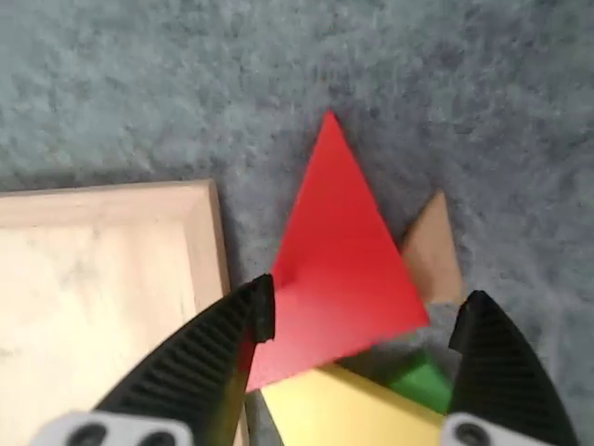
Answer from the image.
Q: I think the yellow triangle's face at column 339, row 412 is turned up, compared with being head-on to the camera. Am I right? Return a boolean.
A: false
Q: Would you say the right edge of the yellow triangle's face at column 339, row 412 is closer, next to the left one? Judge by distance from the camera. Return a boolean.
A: true
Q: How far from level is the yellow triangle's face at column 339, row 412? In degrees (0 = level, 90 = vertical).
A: 10 degrees
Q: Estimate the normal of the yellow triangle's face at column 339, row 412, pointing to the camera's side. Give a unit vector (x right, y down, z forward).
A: x=-0.23, y=0.18, z=-0.96
